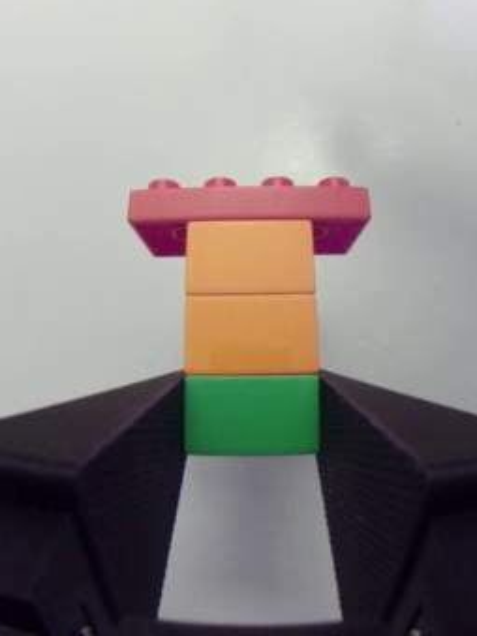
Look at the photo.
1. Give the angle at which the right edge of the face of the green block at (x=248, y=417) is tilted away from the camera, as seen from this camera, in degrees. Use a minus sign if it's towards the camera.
-1
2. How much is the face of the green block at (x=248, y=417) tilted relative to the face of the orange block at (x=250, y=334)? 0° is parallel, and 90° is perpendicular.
1 deg
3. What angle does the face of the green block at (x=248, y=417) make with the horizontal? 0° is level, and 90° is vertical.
7 deg
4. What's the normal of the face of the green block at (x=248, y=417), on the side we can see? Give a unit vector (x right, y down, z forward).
[-0.05, -0.16, -0.99]
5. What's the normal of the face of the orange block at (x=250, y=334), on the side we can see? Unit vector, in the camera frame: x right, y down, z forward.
[-0.04, -0.18, -0.98]
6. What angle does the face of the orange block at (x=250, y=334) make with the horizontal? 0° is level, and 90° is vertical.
7 deg
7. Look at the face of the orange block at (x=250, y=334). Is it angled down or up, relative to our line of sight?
Up
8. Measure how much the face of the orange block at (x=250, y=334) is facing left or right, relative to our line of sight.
1 deg left
